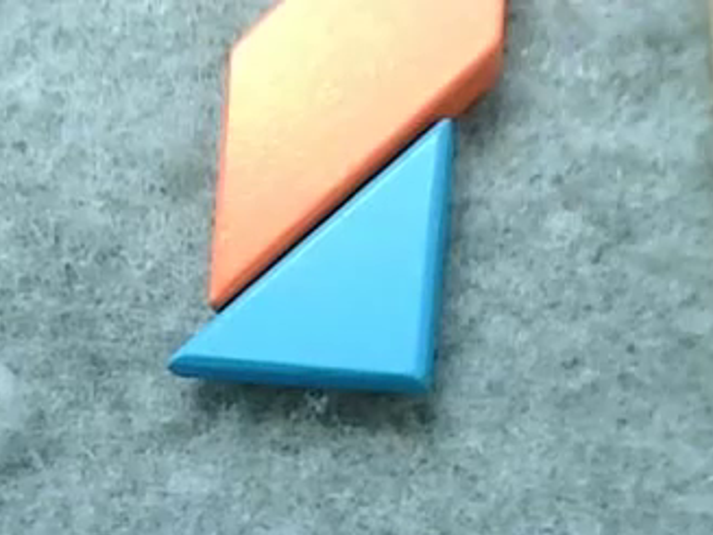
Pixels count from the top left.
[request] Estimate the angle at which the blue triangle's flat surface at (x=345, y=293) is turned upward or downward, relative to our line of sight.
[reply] 19° upward.
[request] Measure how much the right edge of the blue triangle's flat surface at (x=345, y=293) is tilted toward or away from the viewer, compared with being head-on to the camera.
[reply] 7° toward the viewer.
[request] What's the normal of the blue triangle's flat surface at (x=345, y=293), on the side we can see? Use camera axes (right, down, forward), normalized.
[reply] (-0.11, -0.34, -0.93)
